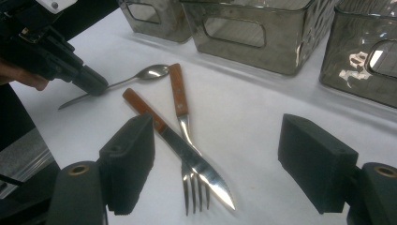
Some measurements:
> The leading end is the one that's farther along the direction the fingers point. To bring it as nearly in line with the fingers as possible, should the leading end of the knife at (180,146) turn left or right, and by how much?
Turn it right by 42°
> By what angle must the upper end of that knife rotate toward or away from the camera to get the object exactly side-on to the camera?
Turn it toward the camera by 37°
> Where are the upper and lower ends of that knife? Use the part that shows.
(126,89) and (237,206)
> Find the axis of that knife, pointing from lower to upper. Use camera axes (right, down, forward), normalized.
(-0.64, -0.53, 0.56)
